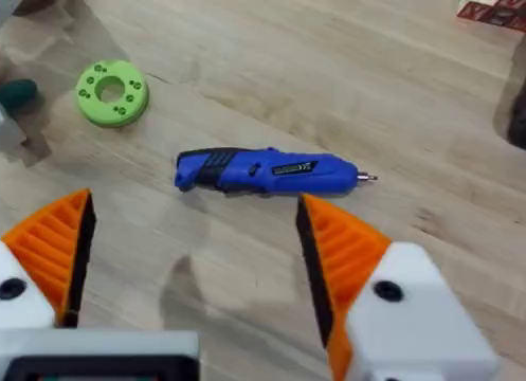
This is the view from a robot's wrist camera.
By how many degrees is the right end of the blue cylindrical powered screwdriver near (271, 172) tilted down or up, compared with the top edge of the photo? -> Down by 5°.
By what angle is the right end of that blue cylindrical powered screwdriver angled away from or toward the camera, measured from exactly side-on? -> Away by 5°.
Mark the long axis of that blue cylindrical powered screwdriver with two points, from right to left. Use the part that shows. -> (376, 181) and (175, 165)
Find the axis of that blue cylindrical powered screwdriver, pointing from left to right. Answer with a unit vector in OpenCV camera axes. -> (0.99, 0.09, 0.06)
